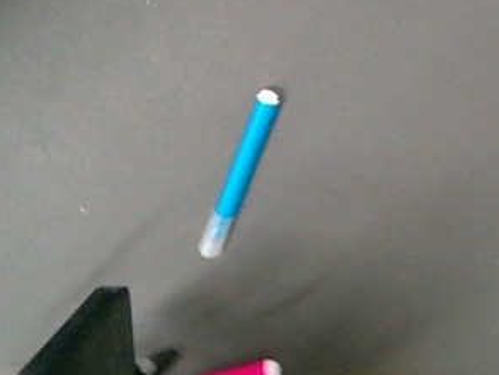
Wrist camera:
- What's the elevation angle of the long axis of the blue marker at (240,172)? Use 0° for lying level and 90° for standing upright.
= 0°
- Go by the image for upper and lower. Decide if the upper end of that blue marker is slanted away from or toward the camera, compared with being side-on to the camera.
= toward
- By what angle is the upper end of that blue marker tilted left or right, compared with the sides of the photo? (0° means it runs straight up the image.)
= 22° right
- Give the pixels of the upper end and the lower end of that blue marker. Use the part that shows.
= (273,90) and (206,258)
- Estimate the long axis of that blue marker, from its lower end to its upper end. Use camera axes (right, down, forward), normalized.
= [0.33, -0.84, -0.43]
